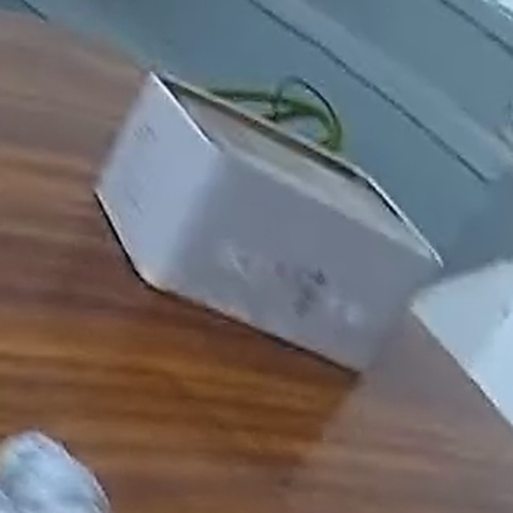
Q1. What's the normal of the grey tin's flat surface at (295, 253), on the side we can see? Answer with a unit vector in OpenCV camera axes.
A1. (0.31, 0.46, -0.83)

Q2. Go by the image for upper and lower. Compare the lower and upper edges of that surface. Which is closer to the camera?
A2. upper

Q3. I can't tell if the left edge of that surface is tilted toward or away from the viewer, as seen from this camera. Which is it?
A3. toward

